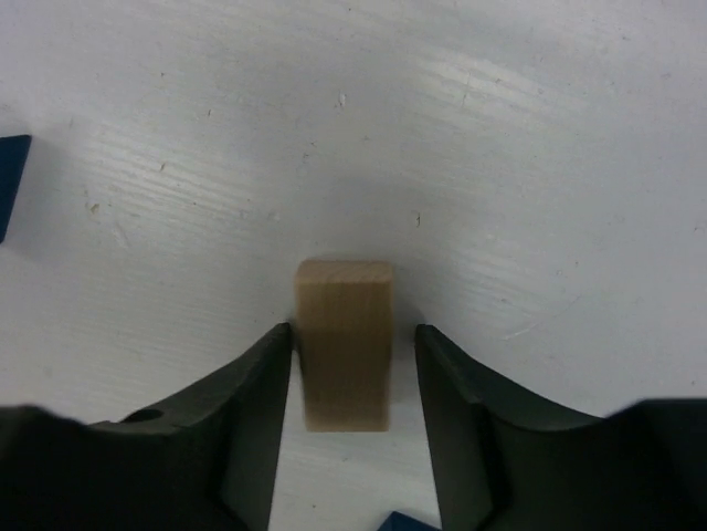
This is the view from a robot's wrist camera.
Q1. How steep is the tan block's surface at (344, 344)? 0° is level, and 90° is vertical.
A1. 3°

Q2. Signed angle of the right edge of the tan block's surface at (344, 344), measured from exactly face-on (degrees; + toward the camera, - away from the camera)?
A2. 8

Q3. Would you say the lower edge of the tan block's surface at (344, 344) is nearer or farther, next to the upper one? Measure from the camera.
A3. Farther

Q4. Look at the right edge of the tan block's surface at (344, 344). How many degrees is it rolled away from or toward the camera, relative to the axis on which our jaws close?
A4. Toward the camera by 4°

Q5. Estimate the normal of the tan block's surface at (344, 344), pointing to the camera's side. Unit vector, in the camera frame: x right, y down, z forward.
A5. x=-0.10, y=0.37, z=-0.92

